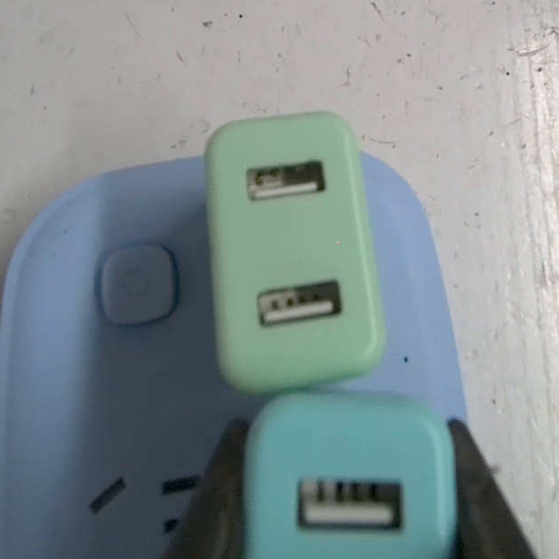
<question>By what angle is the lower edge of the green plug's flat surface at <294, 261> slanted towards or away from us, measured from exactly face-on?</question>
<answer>towards us by 7°</answer>
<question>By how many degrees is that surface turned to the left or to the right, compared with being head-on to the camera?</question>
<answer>to the right by 1°</answer>
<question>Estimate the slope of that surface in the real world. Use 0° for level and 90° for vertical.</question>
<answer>1°</answer>
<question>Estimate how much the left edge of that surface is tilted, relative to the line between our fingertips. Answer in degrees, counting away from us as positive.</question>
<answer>-5</answer>
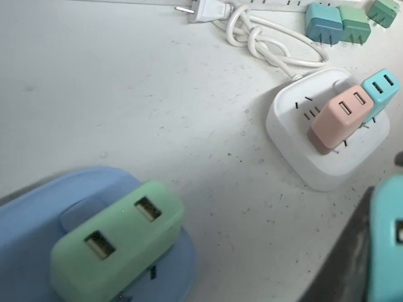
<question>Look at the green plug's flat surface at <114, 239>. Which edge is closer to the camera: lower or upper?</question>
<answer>the lower edge</answer>
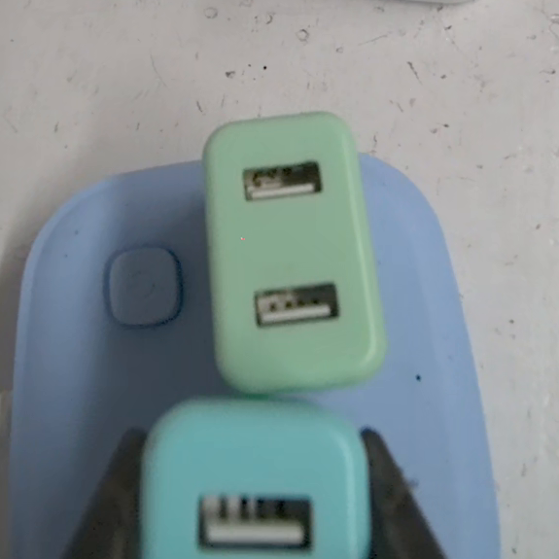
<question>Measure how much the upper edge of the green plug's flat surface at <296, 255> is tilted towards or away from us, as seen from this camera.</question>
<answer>away from us by 8°</answer>
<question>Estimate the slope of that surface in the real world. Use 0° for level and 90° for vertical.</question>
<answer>1°</answer>
